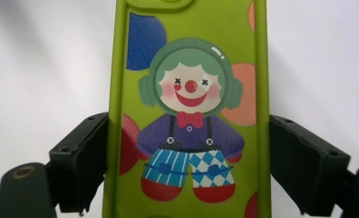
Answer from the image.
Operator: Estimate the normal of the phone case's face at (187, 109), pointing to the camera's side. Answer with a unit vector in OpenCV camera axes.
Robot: x=0.04, y=-0.09, z=-1.00
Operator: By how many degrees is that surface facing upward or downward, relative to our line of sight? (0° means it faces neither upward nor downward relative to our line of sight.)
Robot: up by 5 degrees
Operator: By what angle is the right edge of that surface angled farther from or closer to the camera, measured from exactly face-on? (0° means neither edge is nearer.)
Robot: farther by 4 degrees
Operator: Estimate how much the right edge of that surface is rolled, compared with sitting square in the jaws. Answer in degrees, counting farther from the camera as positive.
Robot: -2
